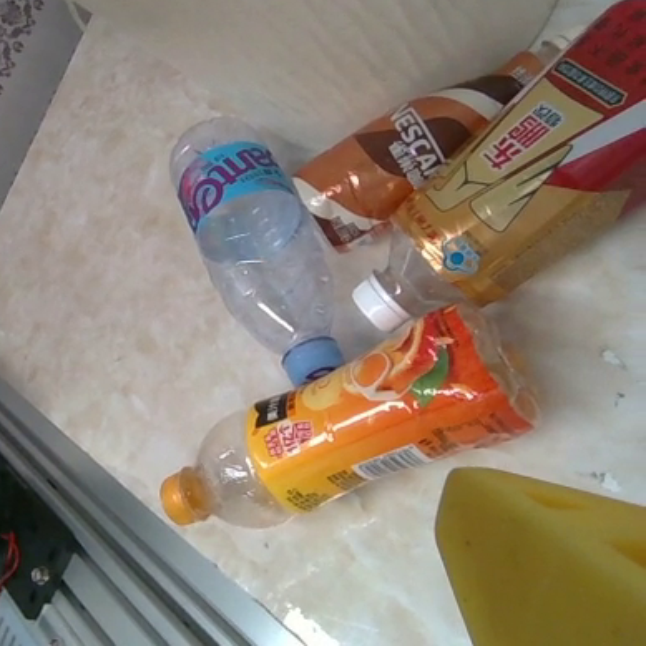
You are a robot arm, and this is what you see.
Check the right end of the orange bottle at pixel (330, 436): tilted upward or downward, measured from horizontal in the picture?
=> Up
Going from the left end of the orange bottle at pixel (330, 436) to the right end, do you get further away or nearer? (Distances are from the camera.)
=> Nearer
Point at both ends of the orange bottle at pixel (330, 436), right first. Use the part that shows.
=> (510, 358) and (164, 507)
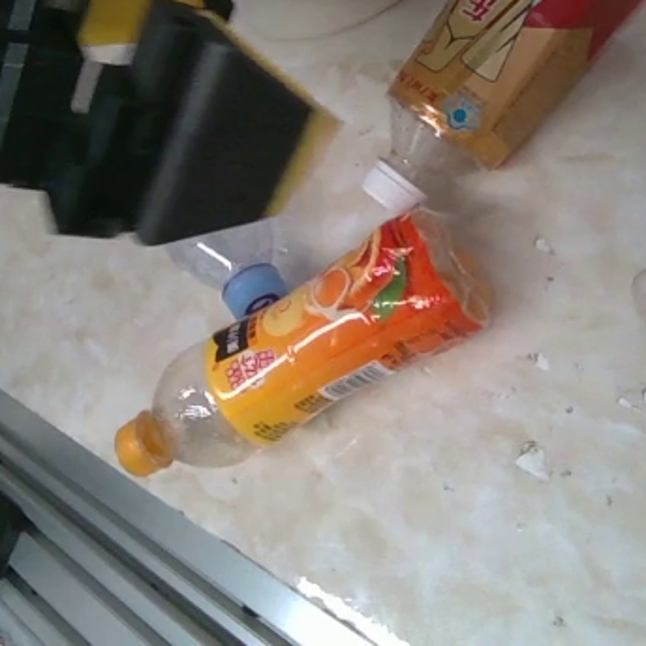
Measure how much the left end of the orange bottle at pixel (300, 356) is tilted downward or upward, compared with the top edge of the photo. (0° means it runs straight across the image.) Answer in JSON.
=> {"direction": "down", "degrees": 31}
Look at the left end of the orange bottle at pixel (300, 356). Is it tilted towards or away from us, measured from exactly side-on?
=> Away
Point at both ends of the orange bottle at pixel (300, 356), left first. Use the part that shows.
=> (121, 463) and (468, 254)
